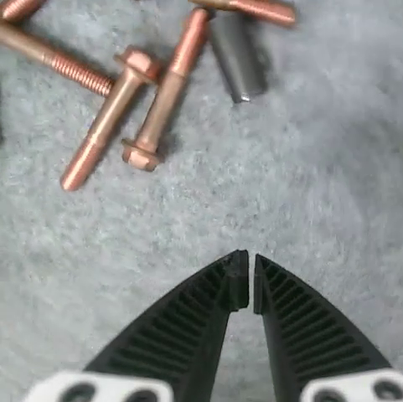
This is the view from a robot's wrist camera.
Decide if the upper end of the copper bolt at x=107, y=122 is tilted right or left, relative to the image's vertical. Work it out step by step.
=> Ends: upper x=146, y=54; lower x=66, y=190
Result: right
